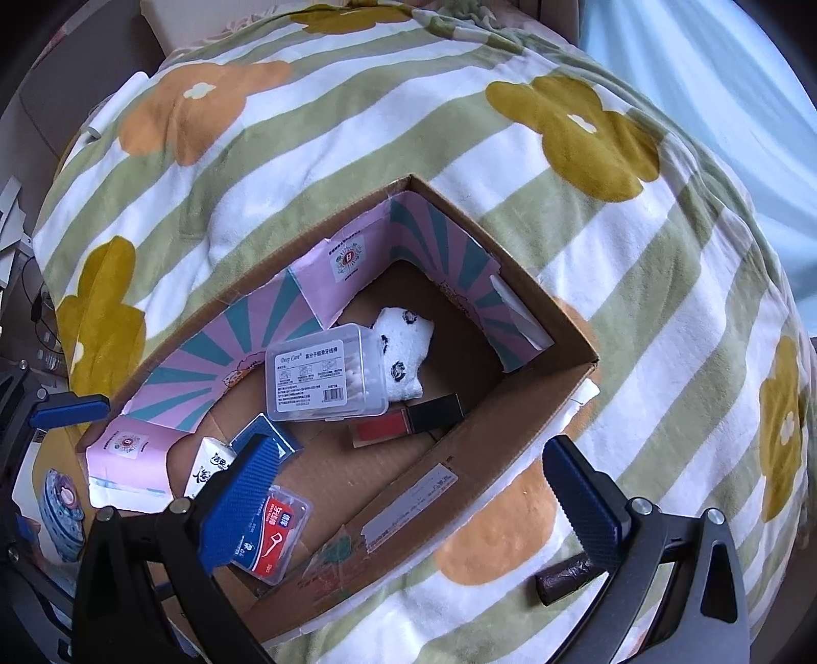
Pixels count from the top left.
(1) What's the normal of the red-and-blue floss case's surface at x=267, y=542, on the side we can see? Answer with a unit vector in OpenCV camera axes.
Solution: (0.10, -0.34, -0.93)
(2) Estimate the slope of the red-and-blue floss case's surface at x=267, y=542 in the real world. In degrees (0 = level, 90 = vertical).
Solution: 9°
